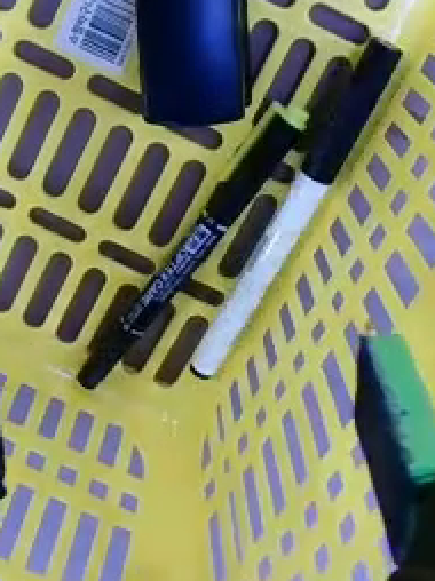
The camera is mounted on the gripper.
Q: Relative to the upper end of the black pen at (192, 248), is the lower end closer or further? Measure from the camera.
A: Further.
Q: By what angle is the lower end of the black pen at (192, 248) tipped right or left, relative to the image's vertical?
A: Left by 38 deg.
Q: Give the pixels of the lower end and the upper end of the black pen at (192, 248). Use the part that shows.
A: (82, 384) and (299, 110)
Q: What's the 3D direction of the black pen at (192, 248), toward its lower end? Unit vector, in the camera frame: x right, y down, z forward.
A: x=-0.59, y=0.73, z=0.35
